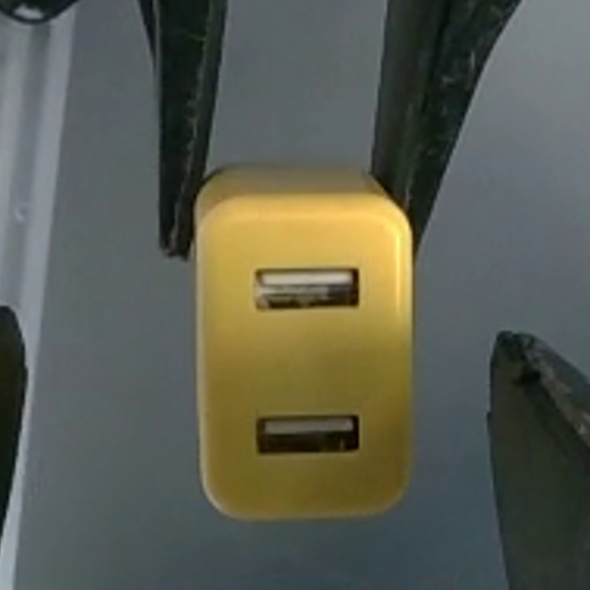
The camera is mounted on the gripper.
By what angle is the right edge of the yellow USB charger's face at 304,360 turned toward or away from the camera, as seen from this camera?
away from the camera by 4 deg
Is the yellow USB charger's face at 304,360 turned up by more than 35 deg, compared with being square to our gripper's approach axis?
yes
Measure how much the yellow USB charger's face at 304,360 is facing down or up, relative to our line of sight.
down by 15 deg
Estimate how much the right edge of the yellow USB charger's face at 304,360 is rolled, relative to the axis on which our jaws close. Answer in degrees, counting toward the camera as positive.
-4
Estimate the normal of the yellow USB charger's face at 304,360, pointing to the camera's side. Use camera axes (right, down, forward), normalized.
(0.06, 0.20, -0.98)
